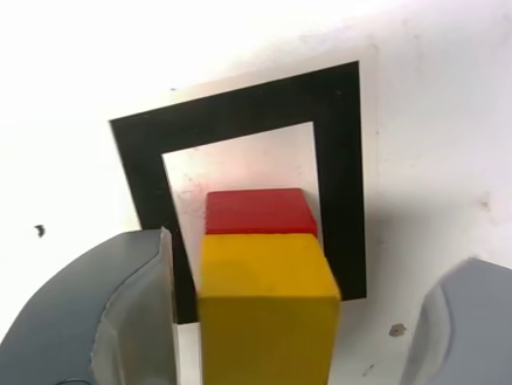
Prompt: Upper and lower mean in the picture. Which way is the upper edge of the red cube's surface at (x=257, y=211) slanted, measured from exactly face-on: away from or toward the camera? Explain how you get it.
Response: Normal (right, down, forward): [-0.01, -0.94, -0.33]
Result: Away from the camera.

